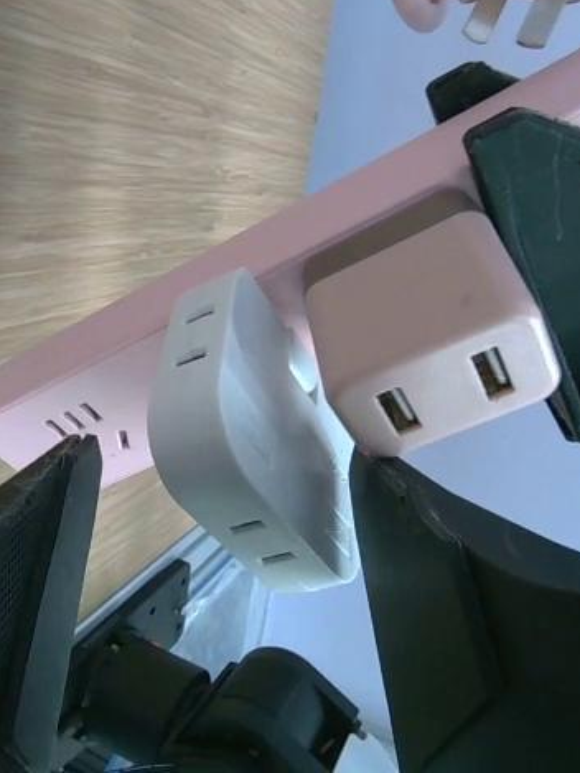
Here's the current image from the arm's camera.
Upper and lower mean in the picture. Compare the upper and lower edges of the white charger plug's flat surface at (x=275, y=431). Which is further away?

upper

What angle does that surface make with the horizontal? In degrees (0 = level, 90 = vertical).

33°

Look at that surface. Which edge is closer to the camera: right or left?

left

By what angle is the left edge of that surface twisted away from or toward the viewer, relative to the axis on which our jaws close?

toward by 56°

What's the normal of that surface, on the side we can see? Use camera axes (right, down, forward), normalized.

[0.87, -0.33, -0.38]

